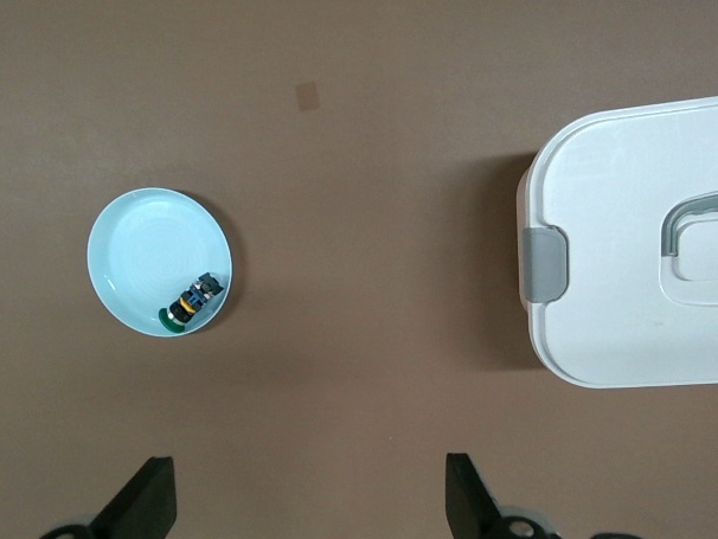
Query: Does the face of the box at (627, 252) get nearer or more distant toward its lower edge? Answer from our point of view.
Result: more distant
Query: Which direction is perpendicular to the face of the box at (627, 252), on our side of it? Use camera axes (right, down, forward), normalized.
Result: (-0.04, 0.17, -0.99)
